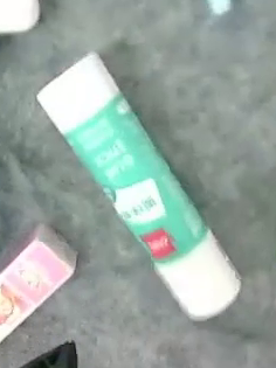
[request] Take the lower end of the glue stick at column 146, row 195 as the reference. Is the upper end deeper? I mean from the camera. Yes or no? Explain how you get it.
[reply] Ends: upper column 64, row 71; lower column 223, row 311
Axis, lower to upper (right, down, forward): (-0.54, -0.80, -0.24)
Result: no
